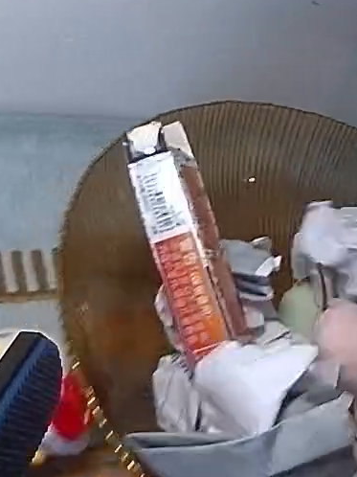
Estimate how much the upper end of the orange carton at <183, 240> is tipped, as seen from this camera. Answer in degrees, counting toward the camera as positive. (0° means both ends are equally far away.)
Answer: -17
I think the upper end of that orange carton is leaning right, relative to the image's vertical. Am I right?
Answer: Nope
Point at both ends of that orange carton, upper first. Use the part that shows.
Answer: <149, 123> and <218, 356>
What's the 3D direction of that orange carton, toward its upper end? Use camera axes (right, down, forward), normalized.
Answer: [-0.27, -0.92, 0.29]
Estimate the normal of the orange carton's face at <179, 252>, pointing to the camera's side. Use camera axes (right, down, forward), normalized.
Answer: [-0.18, -0.25, -0.95]
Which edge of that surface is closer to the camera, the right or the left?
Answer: The right edge
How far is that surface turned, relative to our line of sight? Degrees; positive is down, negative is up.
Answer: -13
